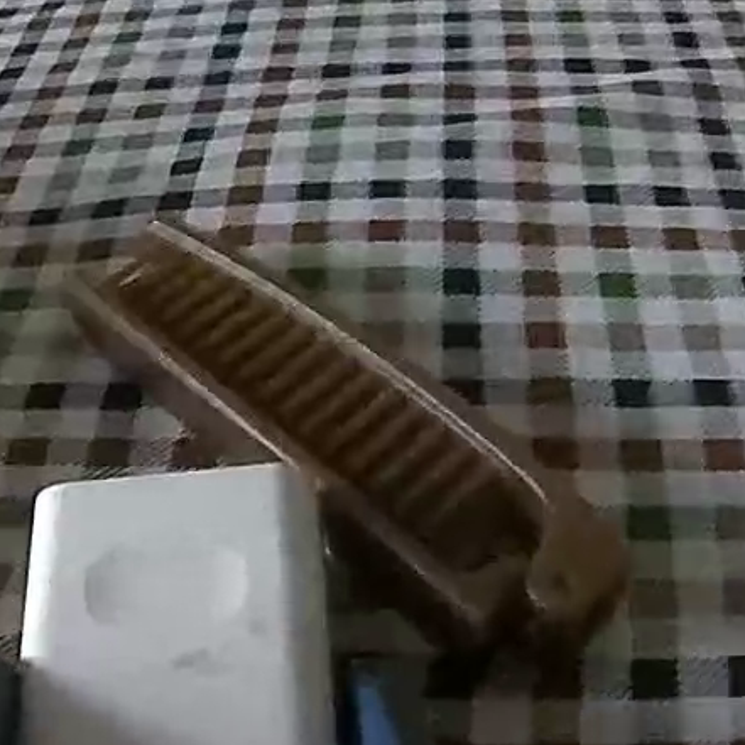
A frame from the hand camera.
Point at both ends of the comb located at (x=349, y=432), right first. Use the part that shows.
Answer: (x=601, y=619) and (x=93, y=248)
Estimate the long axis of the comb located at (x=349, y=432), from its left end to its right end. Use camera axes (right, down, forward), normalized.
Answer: (0.74, 0.50, -0.46)
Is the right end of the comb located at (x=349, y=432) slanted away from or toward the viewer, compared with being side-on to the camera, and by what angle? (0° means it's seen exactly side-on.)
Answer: 29 degrees toward
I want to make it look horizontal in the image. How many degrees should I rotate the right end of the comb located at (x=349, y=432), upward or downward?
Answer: turn it 36 degrees up
